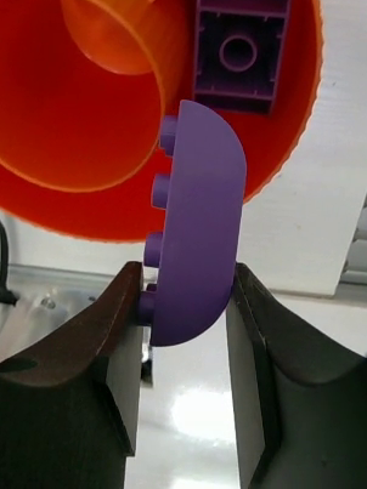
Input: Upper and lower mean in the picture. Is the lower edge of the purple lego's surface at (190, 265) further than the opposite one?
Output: yes
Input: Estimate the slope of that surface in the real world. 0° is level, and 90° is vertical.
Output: 32 degrees
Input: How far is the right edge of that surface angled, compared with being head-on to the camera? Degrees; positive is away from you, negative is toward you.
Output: 7
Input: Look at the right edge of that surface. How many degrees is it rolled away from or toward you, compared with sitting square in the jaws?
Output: 7 degrees away
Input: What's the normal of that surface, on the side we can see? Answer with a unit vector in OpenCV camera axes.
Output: [0.10, 0.20, -0.97]
